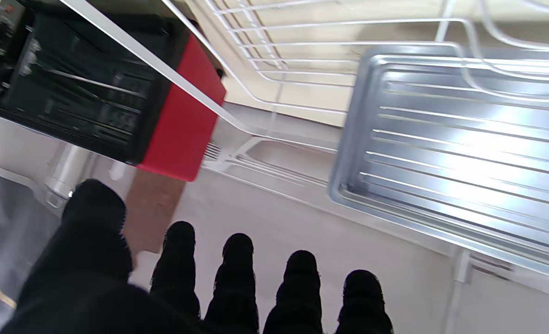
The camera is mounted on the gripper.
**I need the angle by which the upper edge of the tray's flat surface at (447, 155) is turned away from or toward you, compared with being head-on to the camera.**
toward me by 6°

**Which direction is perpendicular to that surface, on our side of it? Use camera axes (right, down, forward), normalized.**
x=-0.41, y=0.14, z=-0.90

